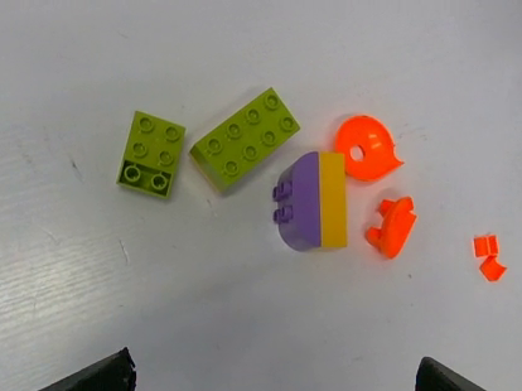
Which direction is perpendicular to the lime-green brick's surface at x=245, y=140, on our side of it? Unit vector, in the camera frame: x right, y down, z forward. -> x=0.33, y=-0.18, z=-0.93
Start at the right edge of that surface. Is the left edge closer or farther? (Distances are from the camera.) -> Closer
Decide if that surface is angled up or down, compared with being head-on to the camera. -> Up
